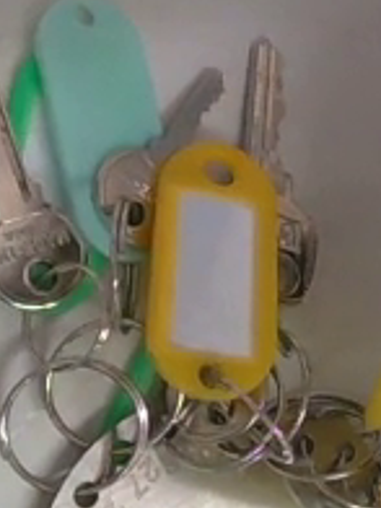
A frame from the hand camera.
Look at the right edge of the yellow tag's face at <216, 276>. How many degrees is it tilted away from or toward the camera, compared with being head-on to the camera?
21° away from the camera
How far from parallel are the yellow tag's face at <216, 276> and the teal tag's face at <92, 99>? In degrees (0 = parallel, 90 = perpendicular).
14°
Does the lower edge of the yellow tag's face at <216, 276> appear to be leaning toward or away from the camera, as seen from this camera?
toward the camera
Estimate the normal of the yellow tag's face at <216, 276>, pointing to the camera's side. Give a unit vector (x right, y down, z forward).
(0.31, -0.34, -0.88)
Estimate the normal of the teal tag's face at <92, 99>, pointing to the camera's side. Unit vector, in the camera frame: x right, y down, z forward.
(0.44, -0.13, -0.89)
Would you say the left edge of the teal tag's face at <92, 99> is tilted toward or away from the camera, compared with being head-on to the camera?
toward the camera
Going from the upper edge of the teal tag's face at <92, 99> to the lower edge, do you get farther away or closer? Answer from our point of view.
closer
